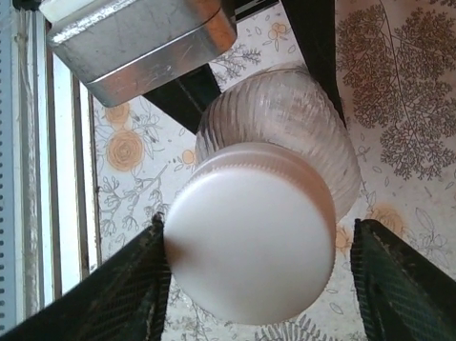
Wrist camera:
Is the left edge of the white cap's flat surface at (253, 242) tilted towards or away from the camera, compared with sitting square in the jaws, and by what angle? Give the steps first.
Normal (right, down, forward): [-0.21, 0.31, -0.93]
Line between the fingertips: [1.00, -0.01, -0.09]
Result: Away by 7°
